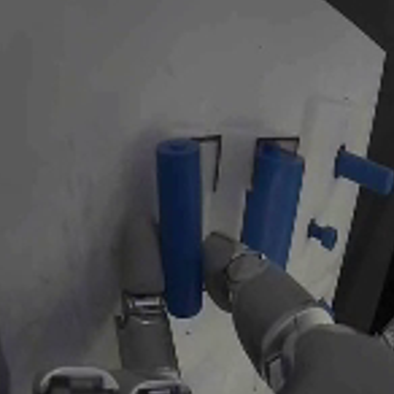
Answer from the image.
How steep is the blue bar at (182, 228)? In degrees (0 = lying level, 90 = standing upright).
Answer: 0°
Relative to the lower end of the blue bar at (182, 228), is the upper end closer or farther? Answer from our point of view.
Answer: closer
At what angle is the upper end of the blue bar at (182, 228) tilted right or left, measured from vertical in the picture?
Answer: 2° left
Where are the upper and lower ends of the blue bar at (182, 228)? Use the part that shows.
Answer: (179, 138) and (185, 316)
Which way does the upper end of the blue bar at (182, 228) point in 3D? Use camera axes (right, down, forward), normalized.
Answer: (-0.02, -0.93, -0.37)
